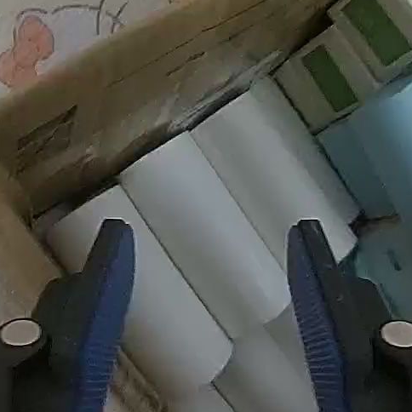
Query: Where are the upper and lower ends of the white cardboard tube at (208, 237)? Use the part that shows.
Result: (153, 150) and (264, 323)
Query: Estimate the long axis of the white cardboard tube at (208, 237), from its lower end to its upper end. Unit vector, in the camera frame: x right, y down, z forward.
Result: x=-0.53, y=-0.84, z=-0.09
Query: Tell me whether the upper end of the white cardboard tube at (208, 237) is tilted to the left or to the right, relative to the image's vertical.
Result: left
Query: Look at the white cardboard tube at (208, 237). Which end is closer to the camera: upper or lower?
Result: upper
